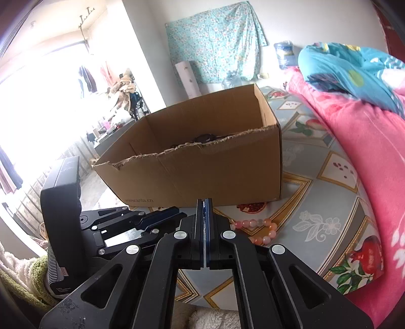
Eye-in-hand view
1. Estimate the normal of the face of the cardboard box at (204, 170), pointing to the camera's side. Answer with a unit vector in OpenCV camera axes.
[-0.18, 0.66, -0.73]
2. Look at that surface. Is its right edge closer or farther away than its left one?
Closer.
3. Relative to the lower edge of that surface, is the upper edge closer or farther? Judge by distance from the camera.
Closer.
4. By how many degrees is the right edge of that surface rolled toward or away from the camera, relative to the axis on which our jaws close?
Toward by 9°.
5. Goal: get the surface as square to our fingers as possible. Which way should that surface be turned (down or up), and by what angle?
Turn it up by 28°.
